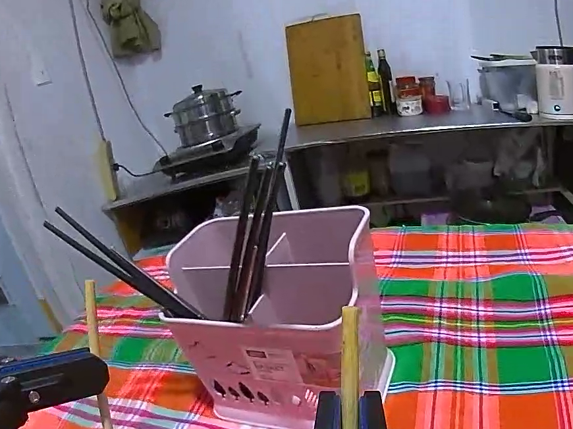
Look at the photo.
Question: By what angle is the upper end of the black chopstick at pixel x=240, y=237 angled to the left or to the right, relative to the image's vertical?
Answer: To the right by 11 deg

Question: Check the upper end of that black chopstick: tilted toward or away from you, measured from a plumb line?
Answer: Toward me

